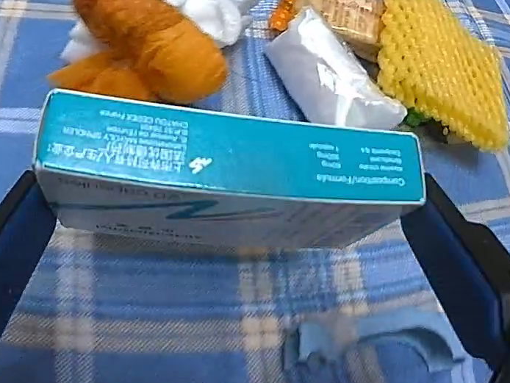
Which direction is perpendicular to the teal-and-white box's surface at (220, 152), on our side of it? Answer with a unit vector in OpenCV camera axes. [0.24, -0.22, -0.95]
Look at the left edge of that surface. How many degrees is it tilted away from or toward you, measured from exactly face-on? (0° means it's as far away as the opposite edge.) Toward by 10 degrees.
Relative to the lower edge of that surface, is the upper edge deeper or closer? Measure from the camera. Deeper.
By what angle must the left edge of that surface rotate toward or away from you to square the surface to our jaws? Turn it away from me by 10 degrees.
